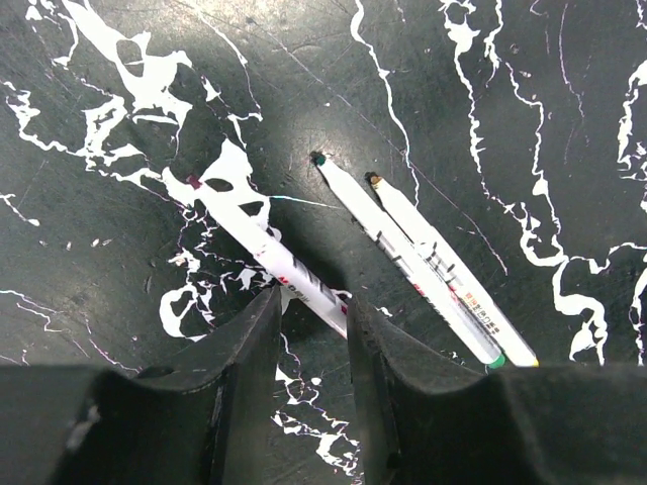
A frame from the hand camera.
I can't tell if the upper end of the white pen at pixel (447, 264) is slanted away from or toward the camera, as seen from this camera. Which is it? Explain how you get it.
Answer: Ends: upper (372, 173); lower (532, 368)
Axis, lower to upper (right, down, forward): (-0.65, -0.66, -0.39)
Result: Toward
